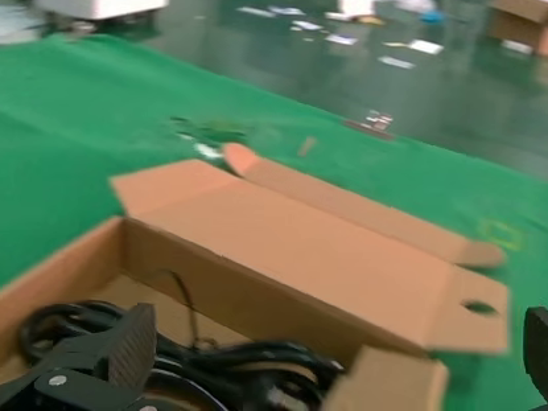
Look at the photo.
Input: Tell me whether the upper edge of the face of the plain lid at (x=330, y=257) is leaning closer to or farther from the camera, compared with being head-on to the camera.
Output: farther
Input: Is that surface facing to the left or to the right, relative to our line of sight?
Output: right
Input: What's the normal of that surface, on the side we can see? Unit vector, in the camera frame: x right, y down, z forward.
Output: [0.26, -0.91, -0.32]
